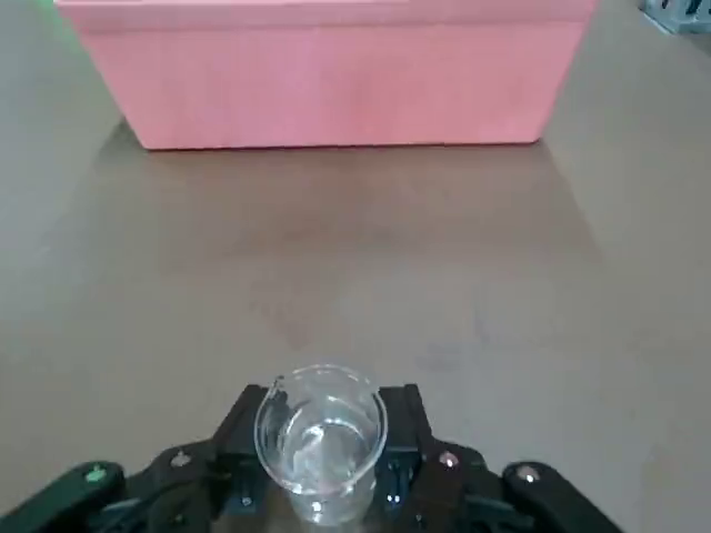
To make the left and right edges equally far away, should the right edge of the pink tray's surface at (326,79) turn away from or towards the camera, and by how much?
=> turn it away from the camera by 4 degrees
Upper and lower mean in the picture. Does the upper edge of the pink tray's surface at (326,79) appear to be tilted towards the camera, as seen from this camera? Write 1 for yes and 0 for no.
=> 1
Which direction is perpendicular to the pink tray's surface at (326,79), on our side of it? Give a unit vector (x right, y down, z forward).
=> x=-0.01, y=0.80, z=-0.59
